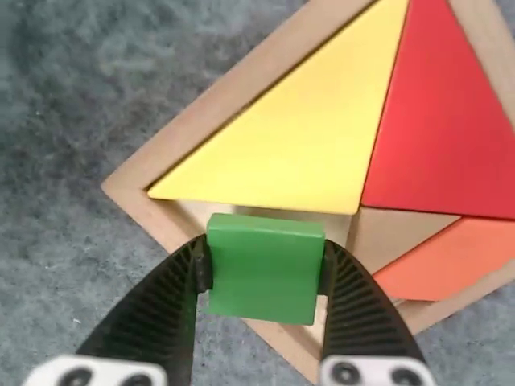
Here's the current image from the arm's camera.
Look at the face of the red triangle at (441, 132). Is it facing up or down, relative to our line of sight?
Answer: Down.
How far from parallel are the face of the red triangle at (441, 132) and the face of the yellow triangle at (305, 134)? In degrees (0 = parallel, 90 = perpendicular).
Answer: 2 deg.
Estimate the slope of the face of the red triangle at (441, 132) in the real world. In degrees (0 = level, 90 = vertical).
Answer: 1 deg.
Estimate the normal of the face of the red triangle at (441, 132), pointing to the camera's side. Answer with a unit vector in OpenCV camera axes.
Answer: x=0.05, y=0.42, z=-0.90
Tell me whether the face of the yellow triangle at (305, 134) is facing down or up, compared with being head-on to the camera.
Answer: Down.
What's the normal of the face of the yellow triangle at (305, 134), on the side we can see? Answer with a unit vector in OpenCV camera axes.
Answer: x=0.03, y=0.40, z=-0.92
